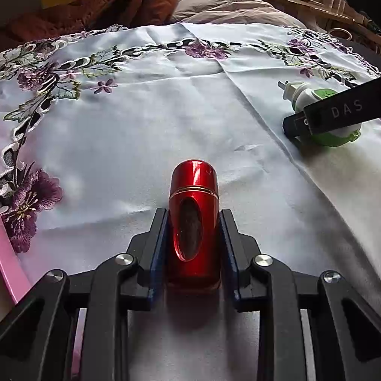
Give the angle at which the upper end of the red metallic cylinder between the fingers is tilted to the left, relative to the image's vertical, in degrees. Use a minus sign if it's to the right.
0

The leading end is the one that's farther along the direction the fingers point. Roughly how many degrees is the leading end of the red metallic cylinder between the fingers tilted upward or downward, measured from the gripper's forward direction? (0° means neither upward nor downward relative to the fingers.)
33 deg upward.

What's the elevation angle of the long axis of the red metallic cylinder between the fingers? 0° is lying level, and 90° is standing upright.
2 deg.

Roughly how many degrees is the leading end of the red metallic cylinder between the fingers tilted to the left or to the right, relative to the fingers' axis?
1 deg to the right.

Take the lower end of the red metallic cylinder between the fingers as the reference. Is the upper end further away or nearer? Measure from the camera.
Further away.

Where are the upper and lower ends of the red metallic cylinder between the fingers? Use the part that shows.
<193, 159> and <193, 291>

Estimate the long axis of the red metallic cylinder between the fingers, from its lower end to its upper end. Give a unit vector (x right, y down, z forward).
(0.01, -0.84, 0.54)

